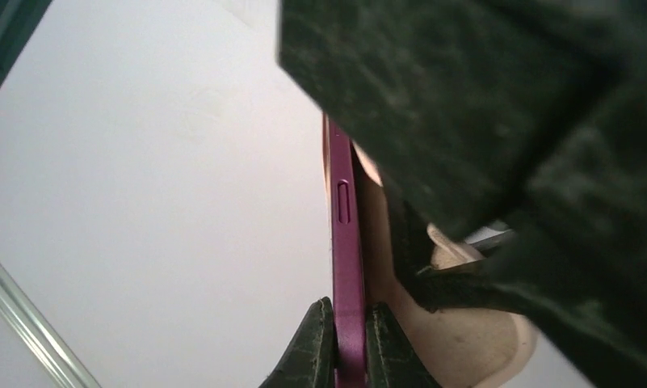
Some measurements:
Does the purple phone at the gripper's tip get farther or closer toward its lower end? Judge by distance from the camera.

Closer.

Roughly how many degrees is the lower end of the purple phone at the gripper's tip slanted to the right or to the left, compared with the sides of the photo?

3 deg to the right.

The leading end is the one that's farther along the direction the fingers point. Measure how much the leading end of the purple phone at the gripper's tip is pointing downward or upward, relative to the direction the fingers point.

26 deg upward.

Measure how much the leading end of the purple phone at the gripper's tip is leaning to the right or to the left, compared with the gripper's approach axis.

3 deg to the left.

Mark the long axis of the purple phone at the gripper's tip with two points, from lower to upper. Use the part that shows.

column 353, row 387 and column 339, row 118

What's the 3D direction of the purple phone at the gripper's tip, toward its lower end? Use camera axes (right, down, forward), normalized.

[0.01, 0.78, -0.62]

